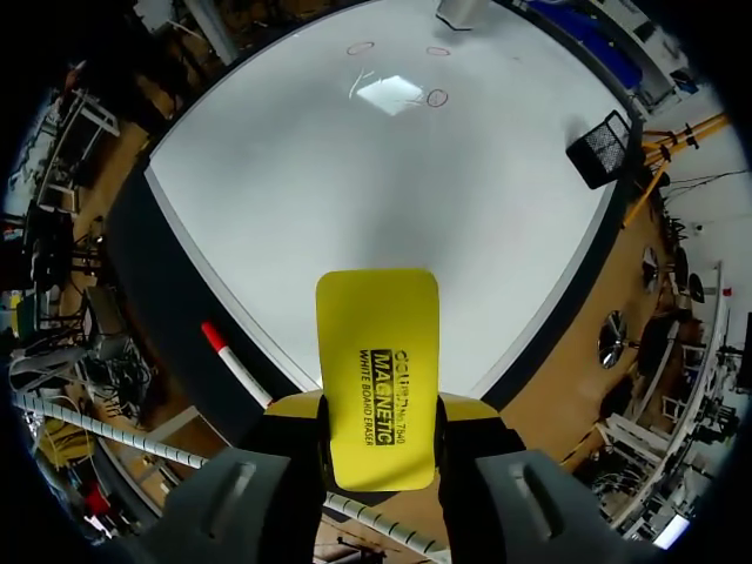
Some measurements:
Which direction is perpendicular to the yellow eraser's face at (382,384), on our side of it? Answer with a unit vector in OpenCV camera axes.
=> x=-0.03, y=-0.11, z=-0.99
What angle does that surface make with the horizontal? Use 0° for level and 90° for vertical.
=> 5 degrees
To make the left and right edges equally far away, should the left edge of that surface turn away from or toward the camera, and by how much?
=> 0 degrees
